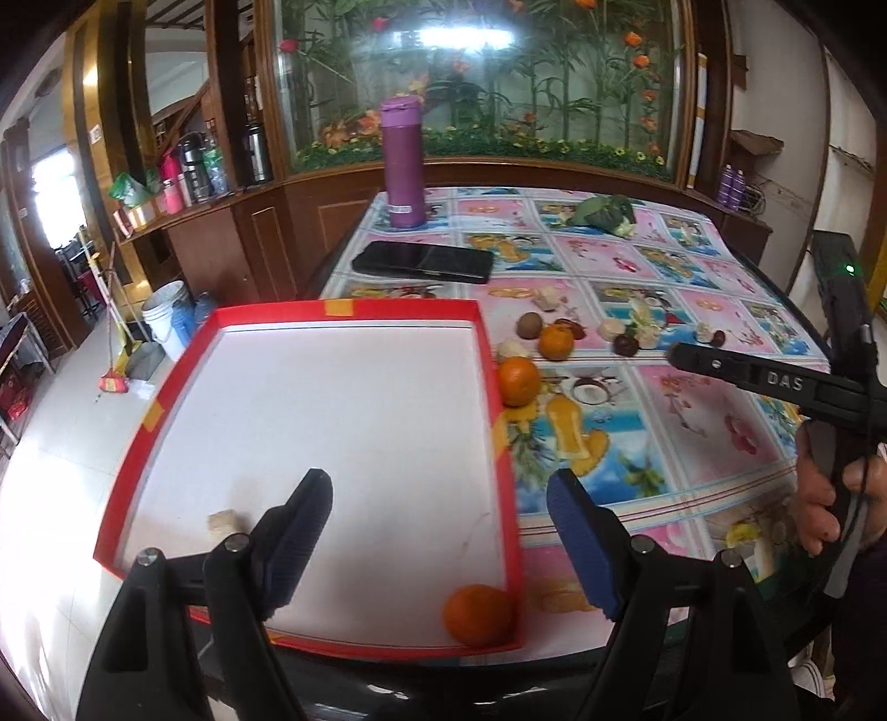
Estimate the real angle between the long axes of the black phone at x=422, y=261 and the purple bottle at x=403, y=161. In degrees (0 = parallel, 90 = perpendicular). 88°
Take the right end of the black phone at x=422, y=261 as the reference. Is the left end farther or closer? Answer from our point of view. farther
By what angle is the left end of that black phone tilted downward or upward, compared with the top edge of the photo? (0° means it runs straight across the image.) up by 5°
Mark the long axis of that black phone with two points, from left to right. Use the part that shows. x=352, y=256 and x=493, y=269
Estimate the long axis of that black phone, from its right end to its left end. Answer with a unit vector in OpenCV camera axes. (-0.98, -0.15, 0.14)
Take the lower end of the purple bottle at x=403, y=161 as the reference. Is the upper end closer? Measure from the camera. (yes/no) yes
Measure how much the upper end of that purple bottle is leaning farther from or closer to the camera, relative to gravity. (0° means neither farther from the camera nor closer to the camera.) farther by 1°
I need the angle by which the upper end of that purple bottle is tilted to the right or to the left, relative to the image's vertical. left by 4°
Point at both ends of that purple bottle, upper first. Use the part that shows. x=398, y=96 and x=408, y=228
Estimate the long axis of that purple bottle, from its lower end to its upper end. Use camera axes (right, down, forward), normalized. (-0.02, -0.74, -0.68)
